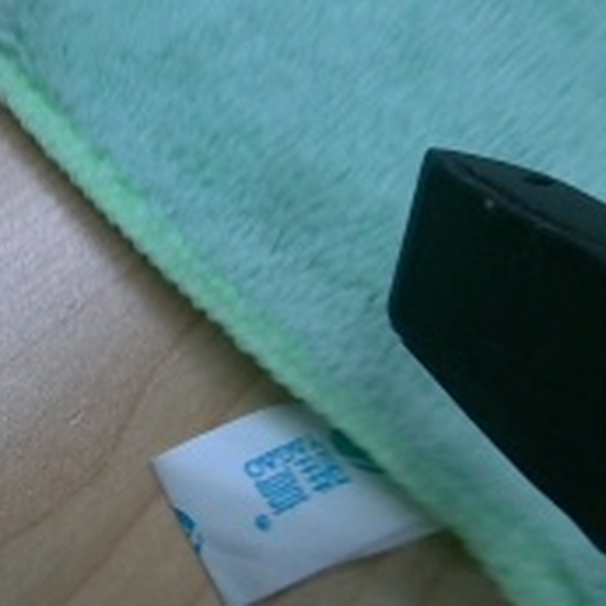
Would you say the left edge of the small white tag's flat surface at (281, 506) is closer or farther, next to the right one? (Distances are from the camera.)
closer
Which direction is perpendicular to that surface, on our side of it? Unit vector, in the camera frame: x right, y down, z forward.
[0.38, -0.28, -0.88]
